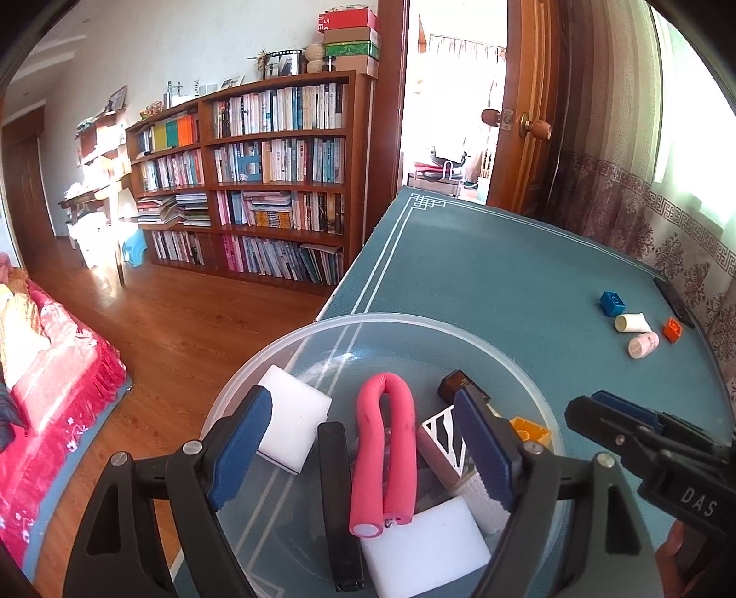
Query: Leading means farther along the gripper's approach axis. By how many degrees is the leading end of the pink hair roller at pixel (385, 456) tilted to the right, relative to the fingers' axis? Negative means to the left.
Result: 4
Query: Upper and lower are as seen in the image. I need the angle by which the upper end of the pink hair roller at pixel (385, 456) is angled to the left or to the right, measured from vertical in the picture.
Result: to the right by 1°
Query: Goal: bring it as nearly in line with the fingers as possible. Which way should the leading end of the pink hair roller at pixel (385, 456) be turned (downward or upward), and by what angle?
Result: turn it downward by 10°
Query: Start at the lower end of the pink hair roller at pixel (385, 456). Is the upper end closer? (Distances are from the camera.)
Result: no
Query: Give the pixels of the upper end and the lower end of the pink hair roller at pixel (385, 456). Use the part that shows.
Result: (386, 372) and (384, 538)
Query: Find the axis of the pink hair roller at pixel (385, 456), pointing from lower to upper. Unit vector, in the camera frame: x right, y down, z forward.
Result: [0.05, -0.38, 0.92]
